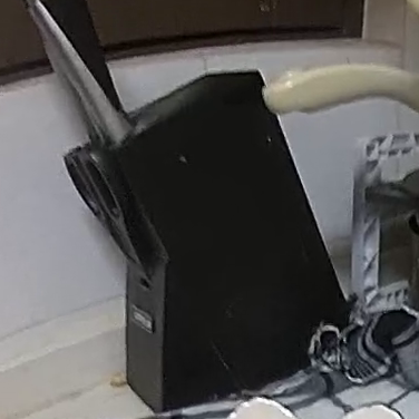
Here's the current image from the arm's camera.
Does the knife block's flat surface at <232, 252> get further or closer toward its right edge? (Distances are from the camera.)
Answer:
further
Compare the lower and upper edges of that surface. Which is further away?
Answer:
the lower edge
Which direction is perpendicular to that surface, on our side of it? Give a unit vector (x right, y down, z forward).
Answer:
[0.38, 0.15, -0.91]
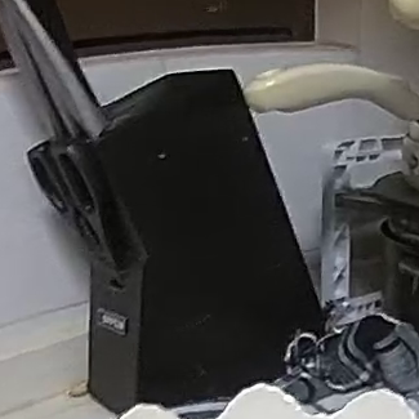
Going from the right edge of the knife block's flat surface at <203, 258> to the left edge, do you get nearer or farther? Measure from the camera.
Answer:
nearer
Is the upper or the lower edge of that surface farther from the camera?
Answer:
the lower edge
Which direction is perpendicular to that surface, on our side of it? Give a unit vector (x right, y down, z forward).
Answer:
[0.49, 0.12, -0.87]
